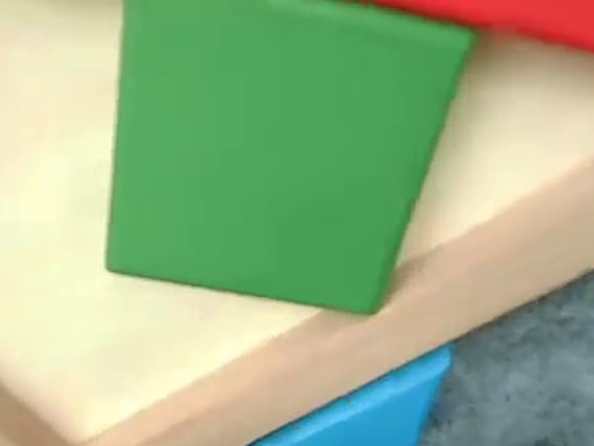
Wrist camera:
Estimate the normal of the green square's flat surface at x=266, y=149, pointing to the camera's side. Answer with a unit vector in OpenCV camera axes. (0.05, 0.39, -0.92)
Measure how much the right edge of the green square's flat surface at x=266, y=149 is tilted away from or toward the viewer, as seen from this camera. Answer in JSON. {"direction": "away", "degrees": 1}
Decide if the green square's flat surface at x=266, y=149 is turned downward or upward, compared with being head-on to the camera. Down.
